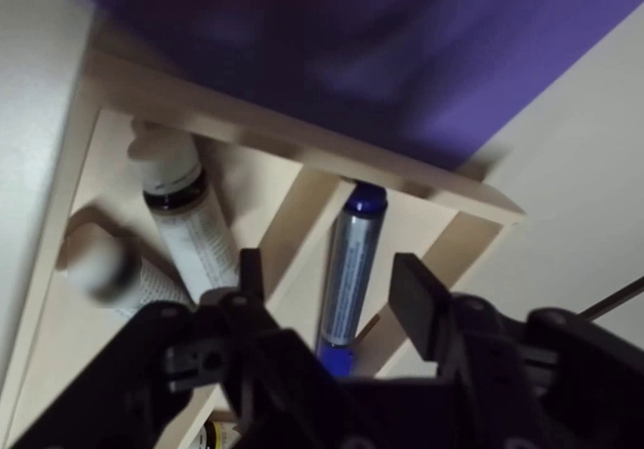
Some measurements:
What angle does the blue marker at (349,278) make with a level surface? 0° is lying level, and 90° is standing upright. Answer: 2 deg.
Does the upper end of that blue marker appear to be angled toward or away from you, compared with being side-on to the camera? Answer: Toward me.
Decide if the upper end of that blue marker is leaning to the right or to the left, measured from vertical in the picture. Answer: To the right.
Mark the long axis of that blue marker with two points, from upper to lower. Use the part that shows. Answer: (369,183) and (328,374)
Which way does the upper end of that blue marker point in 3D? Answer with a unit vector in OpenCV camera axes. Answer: [0.11, -0.77, -0.63]
